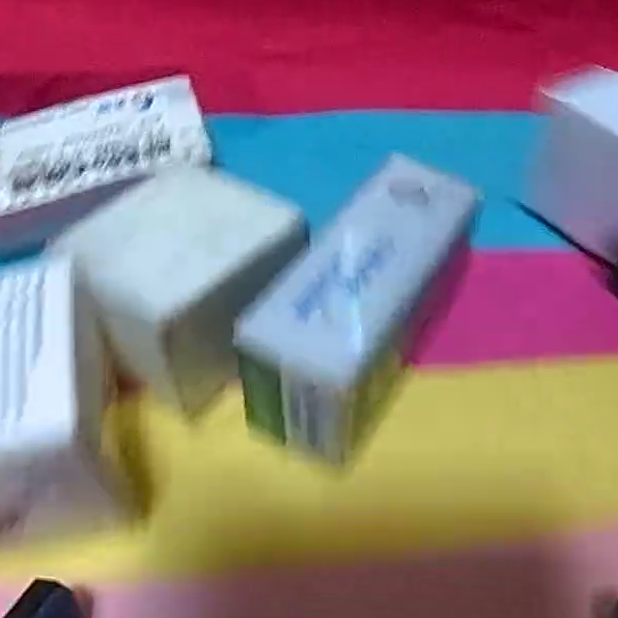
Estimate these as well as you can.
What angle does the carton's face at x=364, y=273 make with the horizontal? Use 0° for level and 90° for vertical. 0°
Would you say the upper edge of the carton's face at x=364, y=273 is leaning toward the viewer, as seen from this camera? no
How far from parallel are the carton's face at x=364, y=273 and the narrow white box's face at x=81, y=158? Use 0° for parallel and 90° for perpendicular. 13°
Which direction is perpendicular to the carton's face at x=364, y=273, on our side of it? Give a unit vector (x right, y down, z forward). [0.02, -0.68, -0.73]
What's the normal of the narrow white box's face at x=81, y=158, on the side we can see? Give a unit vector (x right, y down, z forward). [0.07, -0.50, -0.86]
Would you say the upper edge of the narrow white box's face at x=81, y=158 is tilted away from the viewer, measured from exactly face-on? yes
